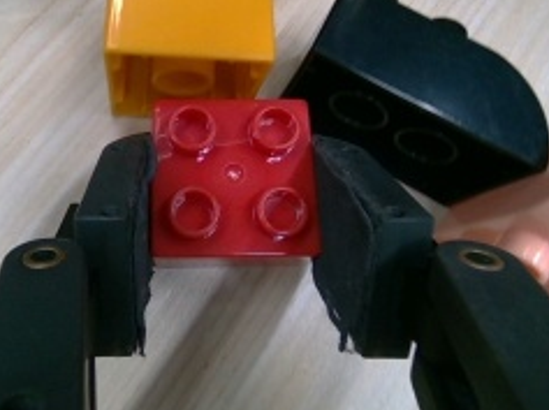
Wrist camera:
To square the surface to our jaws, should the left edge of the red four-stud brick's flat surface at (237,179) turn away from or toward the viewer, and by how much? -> Turn it 2° away from the viewer
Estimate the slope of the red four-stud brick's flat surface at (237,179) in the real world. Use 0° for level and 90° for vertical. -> 4°
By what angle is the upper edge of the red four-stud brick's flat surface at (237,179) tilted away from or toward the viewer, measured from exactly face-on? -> 12° away
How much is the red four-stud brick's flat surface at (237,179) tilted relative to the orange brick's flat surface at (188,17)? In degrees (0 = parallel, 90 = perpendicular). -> 2°
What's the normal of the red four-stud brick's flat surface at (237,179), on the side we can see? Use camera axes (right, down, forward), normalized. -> [0.20, -0.16, -0.97]
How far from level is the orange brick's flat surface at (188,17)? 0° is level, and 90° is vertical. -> 2°
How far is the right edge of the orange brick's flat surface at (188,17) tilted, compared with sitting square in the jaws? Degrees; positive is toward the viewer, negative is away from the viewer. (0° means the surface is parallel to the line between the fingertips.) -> -4
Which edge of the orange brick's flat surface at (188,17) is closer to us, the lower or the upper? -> Lower
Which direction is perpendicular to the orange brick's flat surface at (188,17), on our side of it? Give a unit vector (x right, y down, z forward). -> [0.24, -0.16, -0.96]
